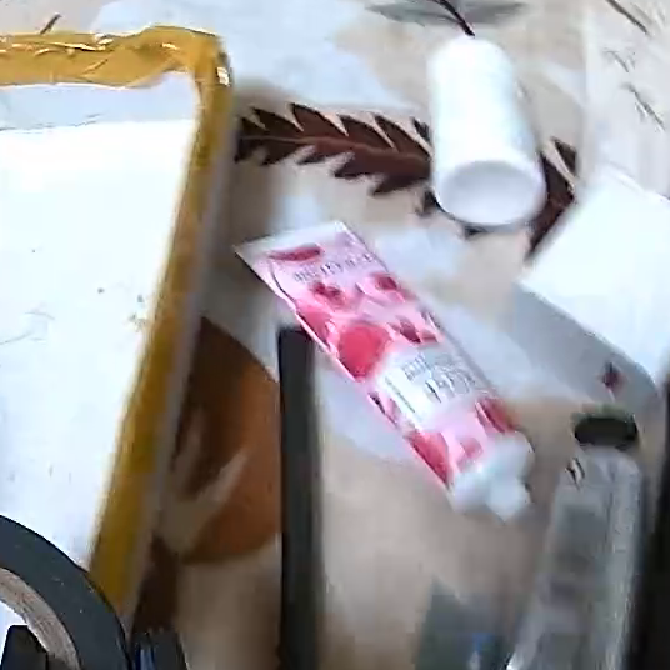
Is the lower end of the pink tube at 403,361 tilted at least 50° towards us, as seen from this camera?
no

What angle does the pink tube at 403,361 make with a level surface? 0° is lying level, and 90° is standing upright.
9°

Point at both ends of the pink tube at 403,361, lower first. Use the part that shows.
521,508 and 275,221

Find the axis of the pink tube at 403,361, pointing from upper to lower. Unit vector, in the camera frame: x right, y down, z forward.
x=0.53, y=0.62, z=-0.58

